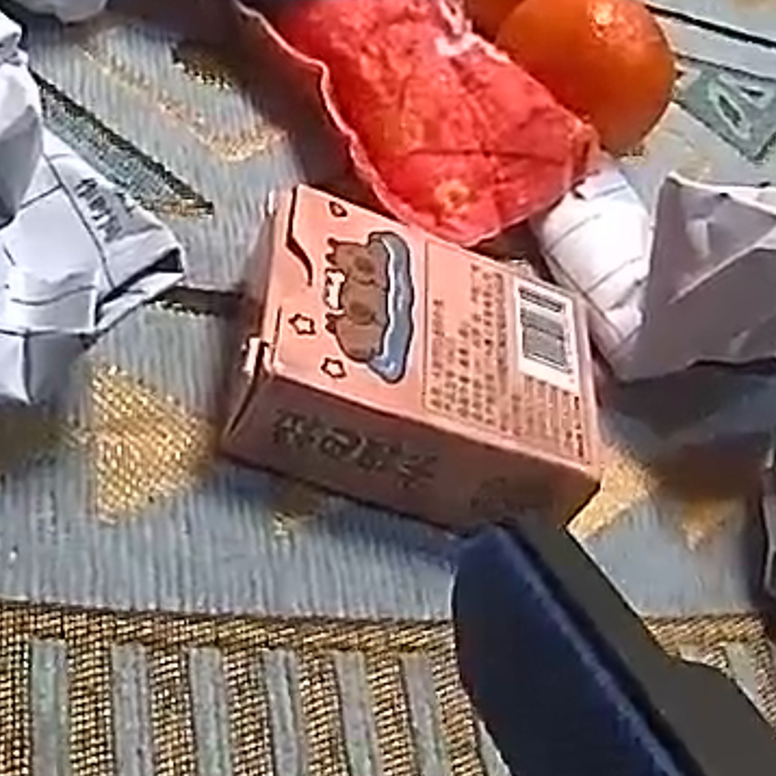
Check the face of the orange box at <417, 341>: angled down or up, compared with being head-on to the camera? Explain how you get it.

Normal (right, down, forward): [0.44, -0.58, -0.68]
Result: Up.

